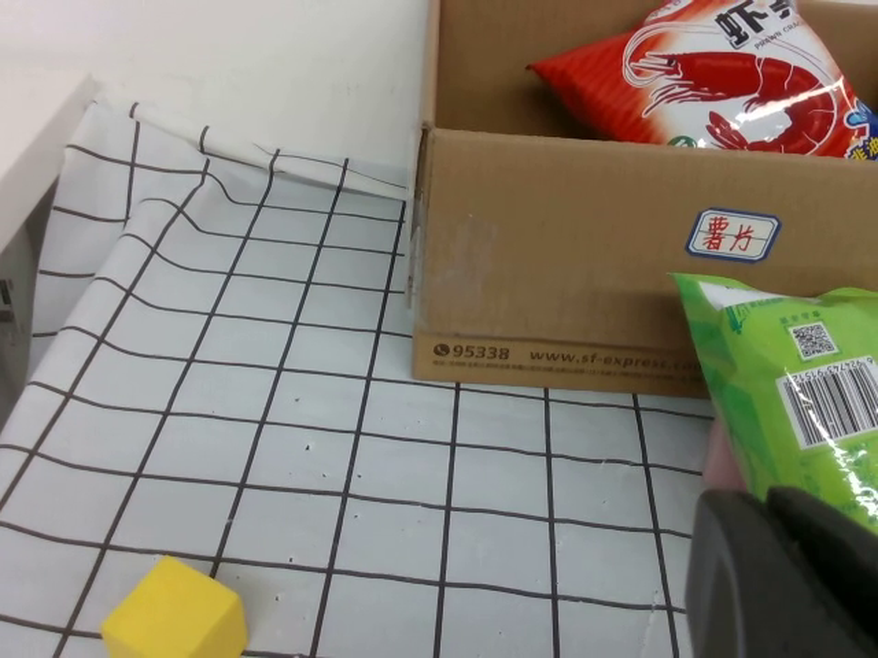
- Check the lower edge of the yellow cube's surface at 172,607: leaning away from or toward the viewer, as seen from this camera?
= Toward
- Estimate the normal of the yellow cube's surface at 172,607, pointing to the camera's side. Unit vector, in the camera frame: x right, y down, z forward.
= [0.05, -0.76, -0.64]
